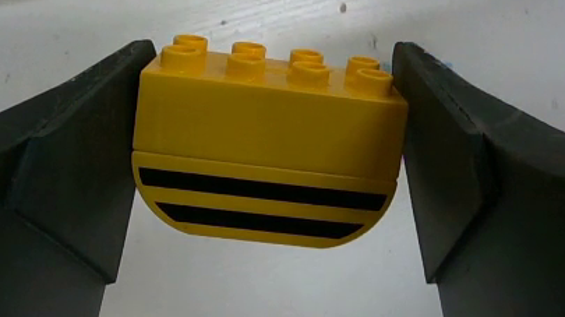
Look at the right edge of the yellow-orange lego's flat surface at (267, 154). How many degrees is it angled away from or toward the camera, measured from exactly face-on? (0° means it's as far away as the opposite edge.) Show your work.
Normal (right, down, forward): [-0.02, 0.37, -0.93]
Result: 3° toward
